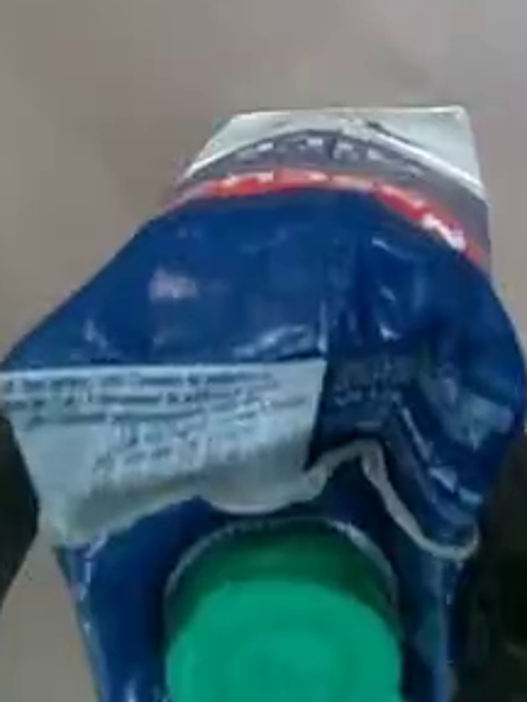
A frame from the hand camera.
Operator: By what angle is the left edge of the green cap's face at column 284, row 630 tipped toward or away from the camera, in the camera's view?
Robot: 2° away
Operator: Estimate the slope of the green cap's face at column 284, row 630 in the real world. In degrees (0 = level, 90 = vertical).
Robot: 3°
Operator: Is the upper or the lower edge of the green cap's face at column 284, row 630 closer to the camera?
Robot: upper
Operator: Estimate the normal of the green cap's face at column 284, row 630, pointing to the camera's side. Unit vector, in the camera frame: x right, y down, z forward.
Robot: (-0.05, 0.35, -0.93)
